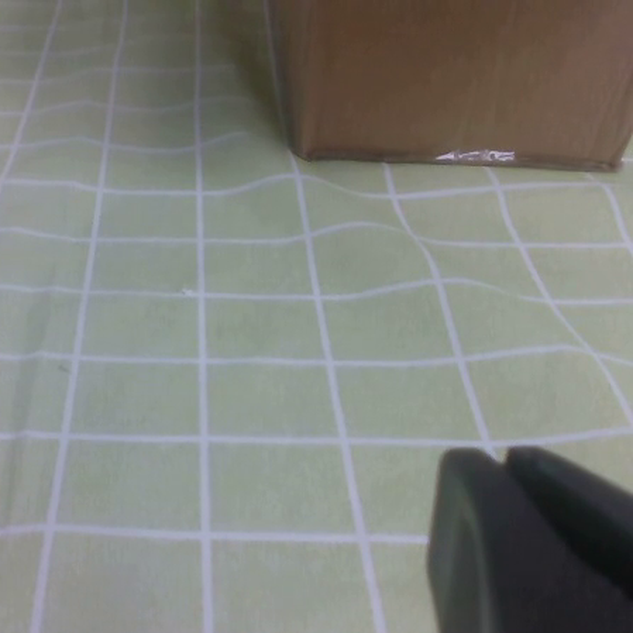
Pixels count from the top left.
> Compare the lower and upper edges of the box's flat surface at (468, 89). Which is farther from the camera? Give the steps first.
Normal (right, down, forward): (0.05, 0.61, -0.79)
Result: lower
